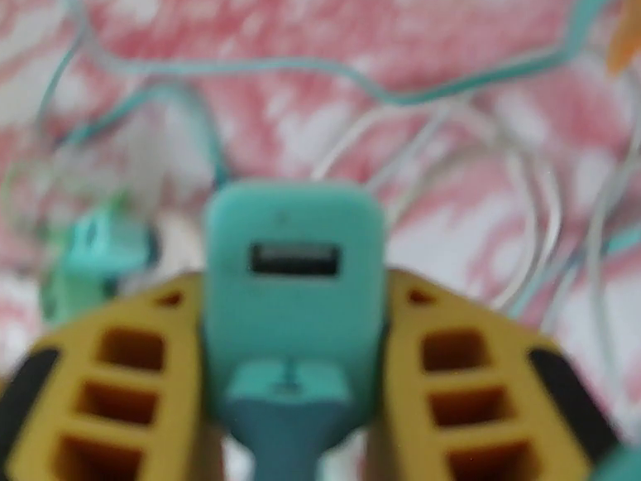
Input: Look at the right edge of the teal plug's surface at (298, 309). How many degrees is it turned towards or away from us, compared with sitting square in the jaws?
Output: 2 degrees towards.
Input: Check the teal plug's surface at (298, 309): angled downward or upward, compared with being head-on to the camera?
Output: Down.
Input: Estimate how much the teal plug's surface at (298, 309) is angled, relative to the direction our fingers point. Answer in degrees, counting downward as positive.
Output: -43
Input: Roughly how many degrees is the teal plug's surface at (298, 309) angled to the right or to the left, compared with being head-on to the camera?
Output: 3 degrees left.
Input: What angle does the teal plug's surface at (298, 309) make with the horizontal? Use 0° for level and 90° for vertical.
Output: 22 degrees.
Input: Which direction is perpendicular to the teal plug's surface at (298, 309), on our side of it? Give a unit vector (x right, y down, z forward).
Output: [0.00, 0.09, -1.00]
